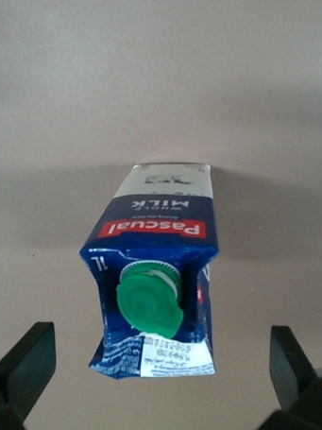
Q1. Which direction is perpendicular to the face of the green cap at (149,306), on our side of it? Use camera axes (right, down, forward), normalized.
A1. (-0.20, 0.19, -0.96)

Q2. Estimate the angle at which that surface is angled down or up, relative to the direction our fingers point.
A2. Down by 5 degrees

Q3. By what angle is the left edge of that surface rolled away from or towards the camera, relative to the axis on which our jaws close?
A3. Away from the camera by 8 degrees

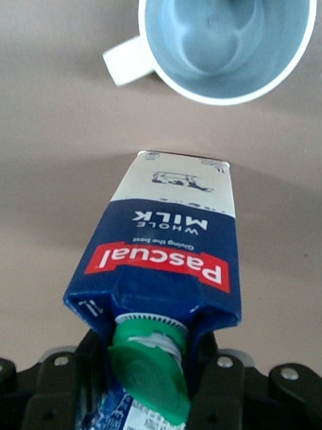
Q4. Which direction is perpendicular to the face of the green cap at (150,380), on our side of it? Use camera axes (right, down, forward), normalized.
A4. (-0.42, 0.38, -0.83)

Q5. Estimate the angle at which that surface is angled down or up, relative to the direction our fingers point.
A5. Down by 17 degrees

